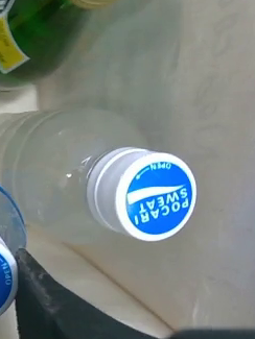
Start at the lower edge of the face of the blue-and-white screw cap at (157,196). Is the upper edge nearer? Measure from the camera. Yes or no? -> Yes.
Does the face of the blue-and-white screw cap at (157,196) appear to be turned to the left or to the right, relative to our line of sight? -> Right.
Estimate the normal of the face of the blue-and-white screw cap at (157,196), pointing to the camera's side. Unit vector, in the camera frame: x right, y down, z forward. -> (0.48, 0.08, -0.87)
